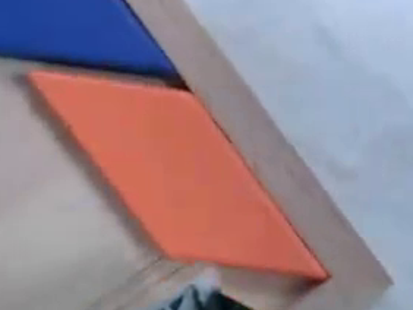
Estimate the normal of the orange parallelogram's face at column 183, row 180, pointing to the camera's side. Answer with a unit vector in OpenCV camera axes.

x=-0.06, y=0.03, z=-1.00

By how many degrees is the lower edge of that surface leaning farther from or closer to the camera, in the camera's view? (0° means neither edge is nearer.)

farther by 4°

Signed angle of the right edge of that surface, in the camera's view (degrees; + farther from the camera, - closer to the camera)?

-5

